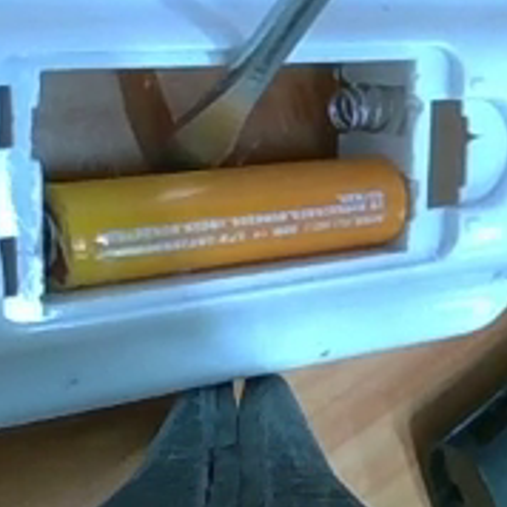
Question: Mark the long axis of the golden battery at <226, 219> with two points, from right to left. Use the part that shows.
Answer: <408, 199> and <44, 239>

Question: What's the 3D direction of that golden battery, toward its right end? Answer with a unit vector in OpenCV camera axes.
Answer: [0.82, -0.11, 0.57]

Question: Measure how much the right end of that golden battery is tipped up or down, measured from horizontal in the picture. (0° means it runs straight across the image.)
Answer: up by 6 degrees

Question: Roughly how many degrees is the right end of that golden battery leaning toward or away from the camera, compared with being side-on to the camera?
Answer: away from the camera by 34 degrees

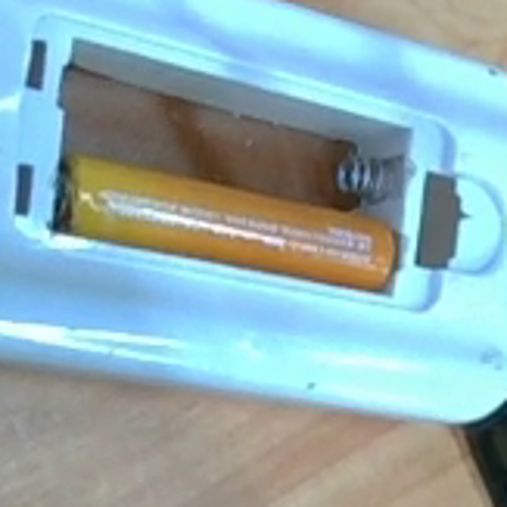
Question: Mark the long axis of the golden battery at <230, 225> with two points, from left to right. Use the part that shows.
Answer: <61, 192> and <396, 259>

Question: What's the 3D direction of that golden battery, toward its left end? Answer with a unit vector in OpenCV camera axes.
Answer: [-0.89, -0.17, -0.42]

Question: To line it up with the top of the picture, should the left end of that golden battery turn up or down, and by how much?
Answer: turn it down by 11 degrees

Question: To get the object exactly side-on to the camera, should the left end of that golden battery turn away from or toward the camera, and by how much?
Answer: turn it away from the camera by 24 degrees

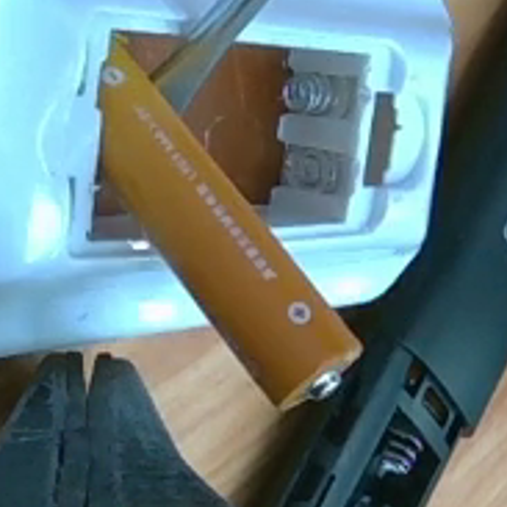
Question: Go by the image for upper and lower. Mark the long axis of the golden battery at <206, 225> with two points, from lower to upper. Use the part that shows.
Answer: <323, 393> and <89, 60>

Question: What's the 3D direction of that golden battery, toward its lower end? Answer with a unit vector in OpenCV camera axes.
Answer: [0.55, 0.77, -0.34]

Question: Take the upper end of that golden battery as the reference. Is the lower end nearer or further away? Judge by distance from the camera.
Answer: nearer

